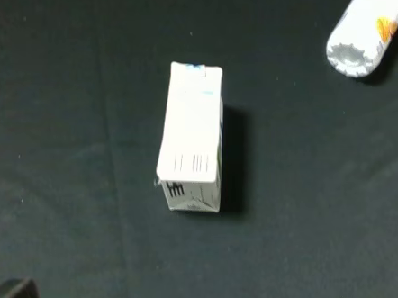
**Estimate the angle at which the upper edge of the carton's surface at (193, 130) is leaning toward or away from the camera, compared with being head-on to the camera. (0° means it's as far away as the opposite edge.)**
Away from the camera by 30°.

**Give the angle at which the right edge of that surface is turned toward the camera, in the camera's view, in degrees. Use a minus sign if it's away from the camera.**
5

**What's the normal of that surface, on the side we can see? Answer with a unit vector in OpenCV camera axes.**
(-0.06, -0.46, -0.88)

